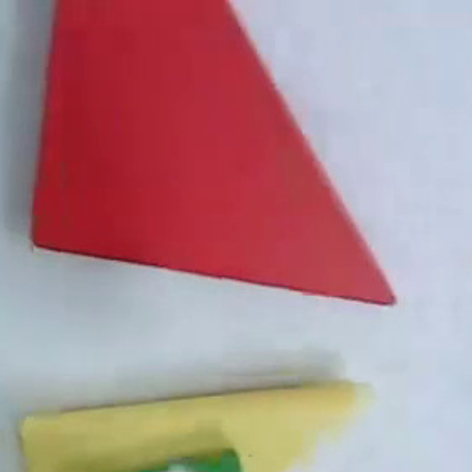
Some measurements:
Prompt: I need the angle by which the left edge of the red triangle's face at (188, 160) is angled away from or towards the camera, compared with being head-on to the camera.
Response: 2° towards

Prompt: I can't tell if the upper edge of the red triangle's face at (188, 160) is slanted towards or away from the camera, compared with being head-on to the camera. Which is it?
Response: Towards

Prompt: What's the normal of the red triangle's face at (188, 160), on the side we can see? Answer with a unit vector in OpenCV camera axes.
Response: [0.09, 0.28, -0.96]

